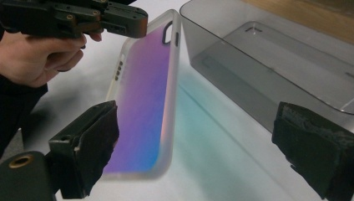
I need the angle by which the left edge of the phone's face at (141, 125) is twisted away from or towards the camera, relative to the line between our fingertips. away by 35 deg
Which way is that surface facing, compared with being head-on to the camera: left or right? left
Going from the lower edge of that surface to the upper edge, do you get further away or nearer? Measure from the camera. further away
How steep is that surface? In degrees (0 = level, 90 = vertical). 24 deg
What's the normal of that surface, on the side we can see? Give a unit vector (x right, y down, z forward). x=-0.56, y=-0.55, z=-0.62
